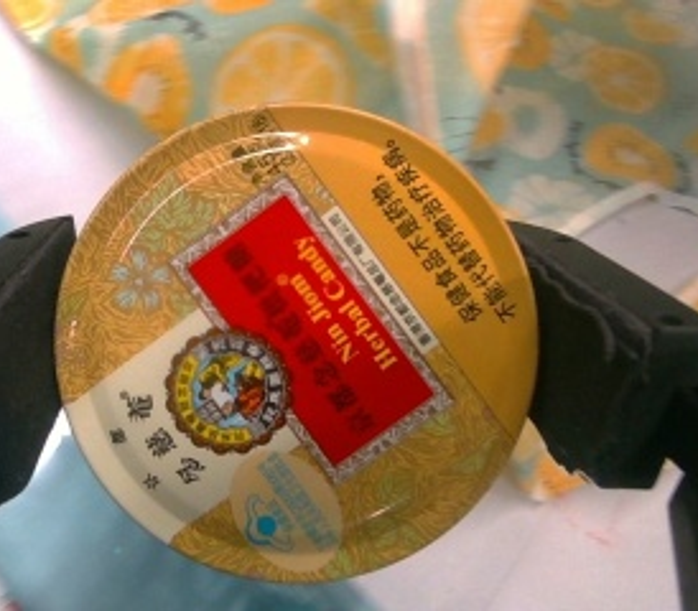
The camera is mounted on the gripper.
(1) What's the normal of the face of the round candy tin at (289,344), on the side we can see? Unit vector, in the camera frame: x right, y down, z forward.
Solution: [0.17, 0.00, -0.99]
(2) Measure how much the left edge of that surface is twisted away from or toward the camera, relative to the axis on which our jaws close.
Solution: Away from the camera by 1 degree.
